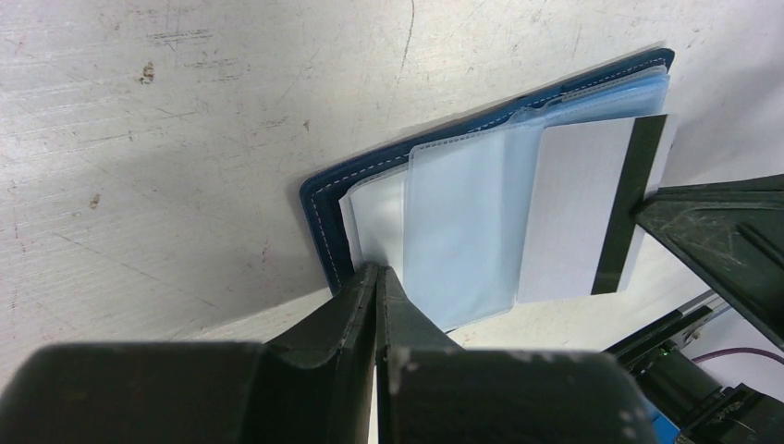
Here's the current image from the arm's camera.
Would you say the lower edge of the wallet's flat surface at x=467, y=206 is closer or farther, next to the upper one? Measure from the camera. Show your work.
Normal (right, down, forward): (0.39, 0.50, -0.78)
Result: farther

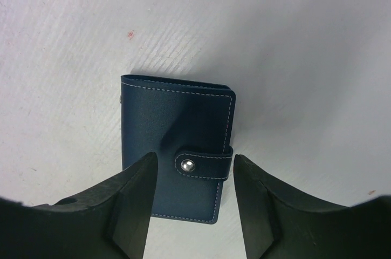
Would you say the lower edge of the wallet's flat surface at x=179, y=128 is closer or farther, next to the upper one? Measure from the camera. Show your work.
Normal (right, down, forward): (-0.12, 0.36, -0.92)
Result: farther

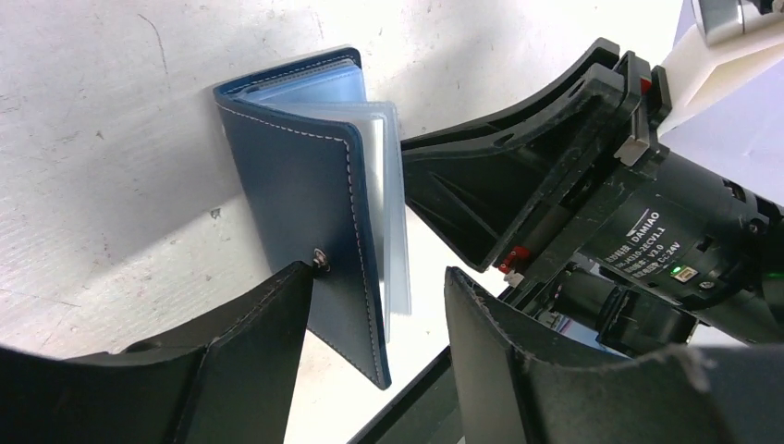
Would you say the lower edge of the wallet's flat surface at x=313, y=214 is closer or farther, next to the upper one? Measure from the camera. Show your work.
Normal (right, down, forward): (-0.72, 0.38, -0.58)
Result: farther

